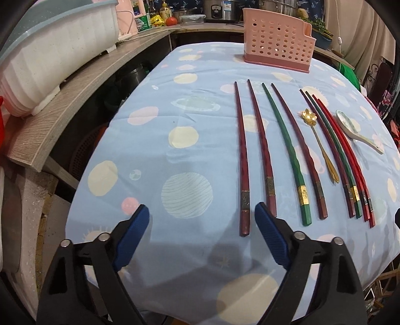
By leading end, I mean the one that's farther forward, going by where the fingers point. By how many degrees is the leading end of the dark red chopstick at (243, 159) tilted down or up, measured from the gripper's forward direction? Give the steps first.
Ends: upper (235, 81); lower (244, 236)
Axis, lower to upper (right, down, forward): [0.11, -0.84, 0.53]
Fingers: [-0.01, -0.27, 0.96]
Result: Up by 42°
